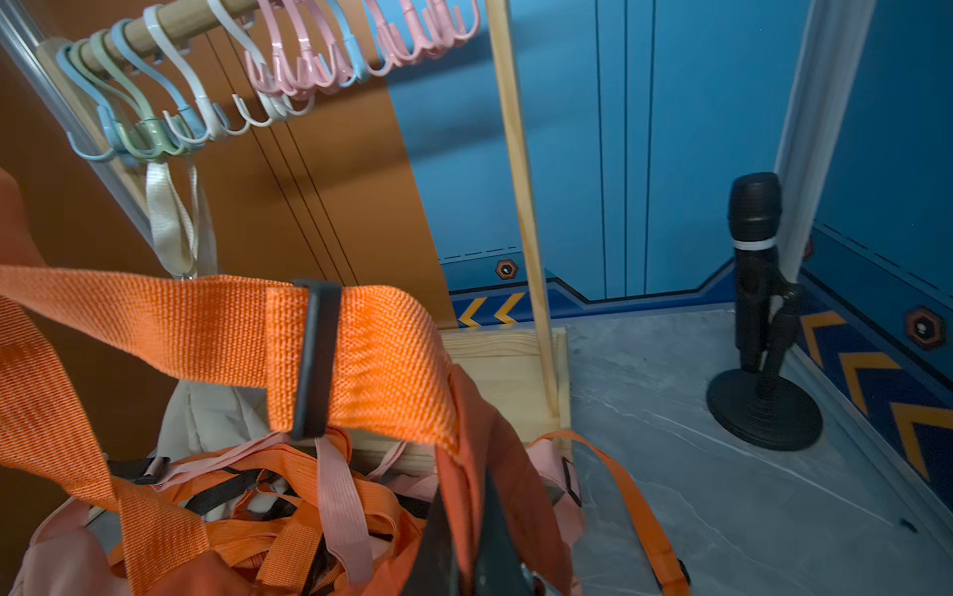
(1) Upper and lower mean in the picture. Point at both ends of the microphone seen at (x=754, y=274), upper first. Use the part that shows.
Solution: (x=758, y=172) and (x=750, y=372)
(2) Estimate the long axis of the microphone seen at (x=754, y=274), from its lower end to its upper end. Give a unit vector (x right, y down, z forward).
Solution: (-0.29, -0.86, -0.41)
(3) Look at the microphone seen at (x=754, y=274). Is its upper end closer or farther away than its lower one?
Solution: closer
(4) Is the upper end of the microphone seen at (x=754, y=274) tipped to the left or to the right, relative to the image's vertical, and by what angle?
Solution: right by 2°
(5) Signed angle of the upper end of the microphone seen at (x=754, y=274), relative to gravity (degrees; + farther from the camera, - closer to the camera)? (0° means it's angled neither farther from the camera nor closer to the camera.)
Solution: 2
